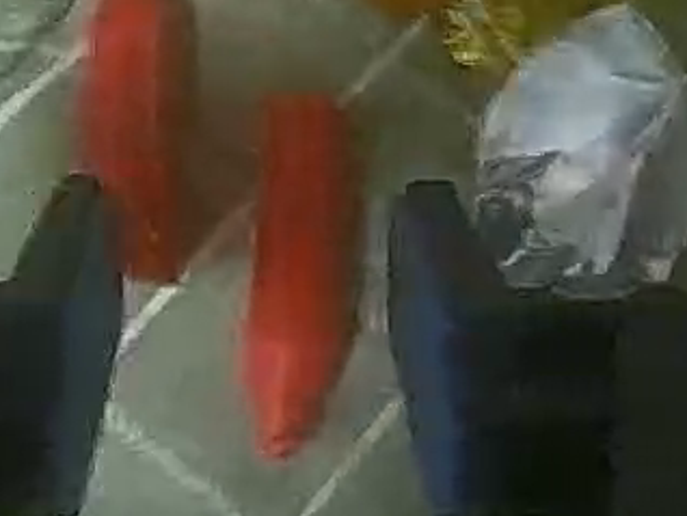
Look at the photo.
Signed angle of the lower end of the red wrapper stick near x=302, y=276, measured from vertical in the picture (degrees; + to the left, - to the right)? 7
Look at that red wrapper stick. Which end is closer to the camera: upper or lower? Lower
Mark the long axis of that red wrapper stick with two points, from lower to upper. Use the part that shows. x=280, y=458 and x=323, y=93
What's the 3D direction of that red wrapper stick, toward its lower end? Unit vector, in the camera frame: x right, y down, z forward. (-0.09, 0.92, -0.39)
